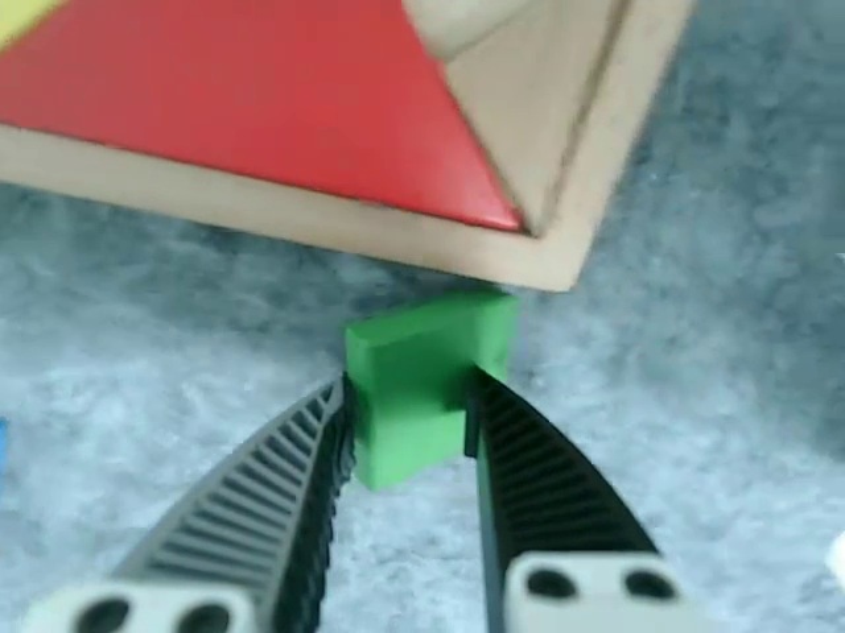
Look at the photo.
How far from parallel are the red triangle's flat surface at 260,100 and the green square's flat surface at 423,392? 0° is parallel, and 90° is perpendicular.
25 degrees

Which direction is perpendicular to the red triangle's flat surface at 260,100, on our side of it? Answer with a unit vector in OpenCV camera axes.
(0.15, 0.42, -0.90)

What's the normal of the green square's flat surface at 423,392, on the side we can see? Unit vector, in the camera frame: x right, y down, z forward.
(0.55, 0.42, -0.72)

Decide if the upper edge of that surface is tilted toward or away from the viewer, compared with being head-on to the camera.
toward the viewer

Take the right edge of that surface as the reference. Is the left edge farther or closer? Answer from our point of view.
closer

